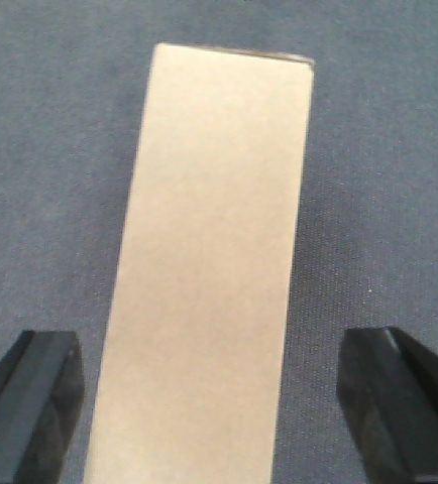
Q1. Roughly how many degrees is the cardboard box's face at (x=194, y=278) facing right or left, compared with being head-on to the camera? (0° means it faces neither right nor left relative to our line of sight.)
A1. left by 3°

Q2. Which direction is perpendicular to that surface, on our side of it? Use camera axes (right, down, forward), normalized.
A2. [-0.01, -0.13, -0.99]

